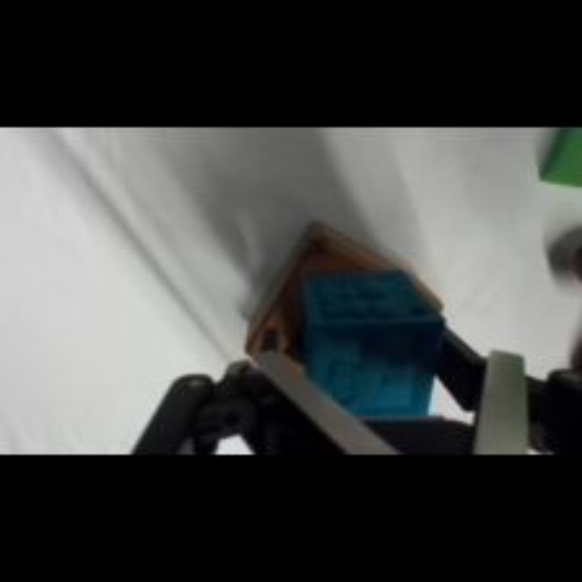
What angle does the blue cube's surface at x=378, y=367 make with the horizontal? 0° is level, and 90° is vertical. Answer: 10°.
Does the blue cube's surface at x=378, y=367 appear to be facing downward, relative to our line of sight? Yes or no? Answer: Yes.
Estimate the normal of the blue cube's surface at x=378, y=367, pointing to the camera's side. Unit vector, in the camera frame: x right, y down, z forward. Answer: [-0.01, 0.22, -0.97]
